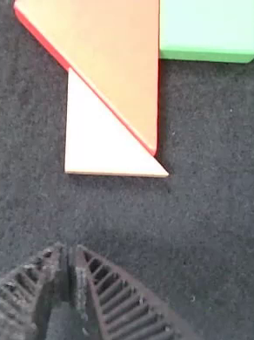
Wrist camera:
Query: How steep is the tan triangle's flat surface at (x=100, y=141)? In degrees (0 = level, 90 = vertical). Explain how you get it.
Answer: Normal (right, down, forward): [0.13, -0.16, -0.98]
Up: [0.13, -0.14, -0.98]
Result: 1 degree
